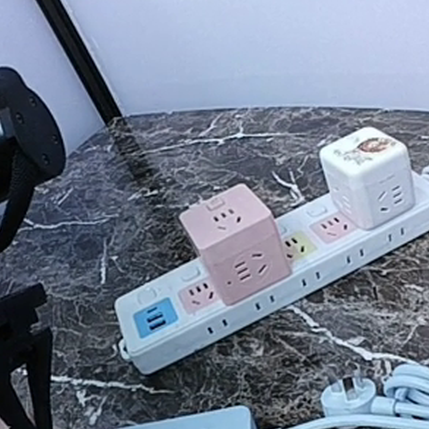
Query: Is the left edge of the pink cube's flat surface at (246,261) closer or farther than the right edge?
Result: Closer
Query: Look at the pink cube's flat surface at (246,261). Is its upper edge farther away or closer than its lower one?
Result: Closer
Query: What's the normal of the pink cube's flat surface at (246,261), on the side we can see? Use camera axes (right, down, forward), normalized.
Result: (0.31, 0.42, -0.85)
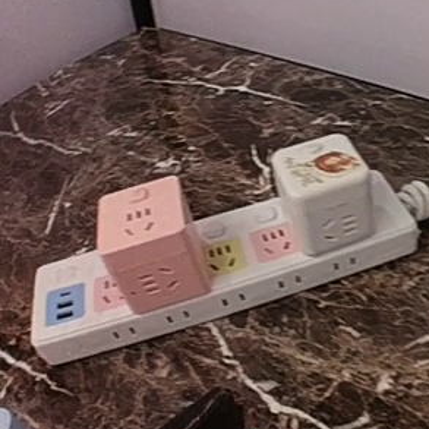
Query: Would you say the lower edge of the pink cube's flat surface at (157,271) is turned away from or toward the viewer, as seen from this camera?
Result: Away
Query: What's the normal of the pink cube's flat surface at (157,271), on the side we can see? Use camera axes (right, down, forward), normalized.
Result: (0.15, 0.61, -0.78)
